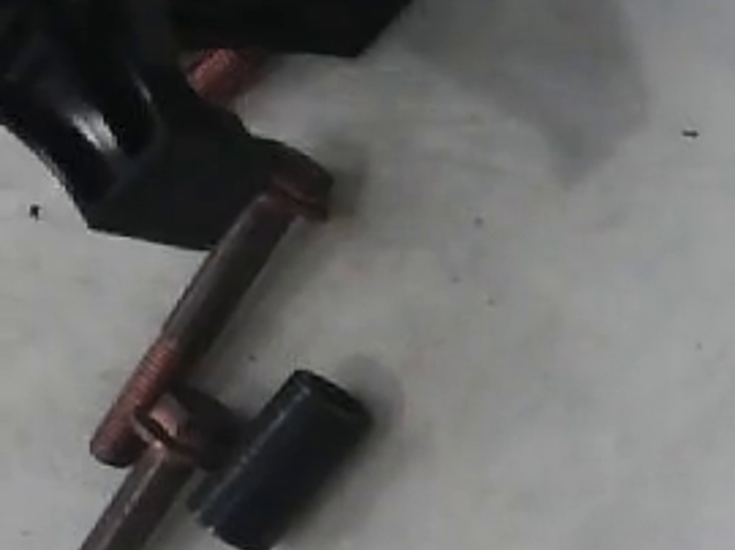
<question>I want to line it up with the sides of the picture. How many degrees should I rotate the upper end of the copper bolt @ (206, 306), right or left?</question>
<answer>Turn it left by 37 deg</answer>
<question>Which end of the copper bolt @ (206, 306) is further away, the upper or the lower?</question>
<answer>Lower</answer>
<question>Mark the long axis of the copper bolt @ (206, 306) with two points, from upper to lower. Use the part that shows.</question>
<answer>(313, 161) and (93, 458)</answer>
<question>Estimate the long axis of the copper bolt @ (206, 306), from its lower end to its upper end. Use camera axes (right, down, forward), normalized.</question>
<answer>[0.57, -0.82, -0.08]</answer>
